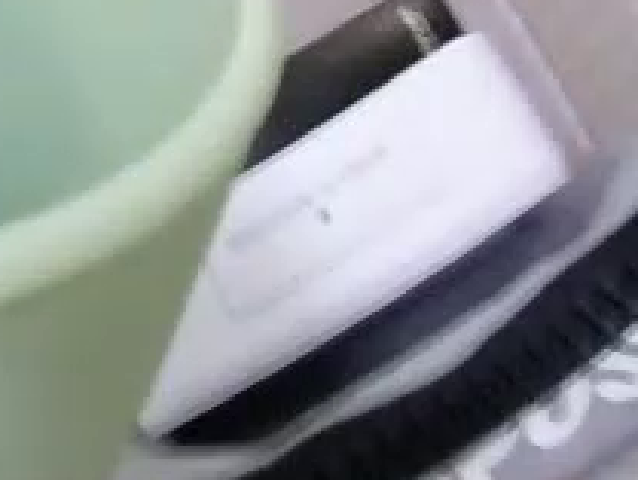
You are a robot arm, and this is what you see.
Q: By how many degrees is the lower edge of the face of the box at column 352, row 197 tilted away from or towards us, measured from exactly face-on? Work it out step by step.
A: Normal (right, down, forward): [-0.02, -0.13, -0.99]
Result: towards by 9 degrees
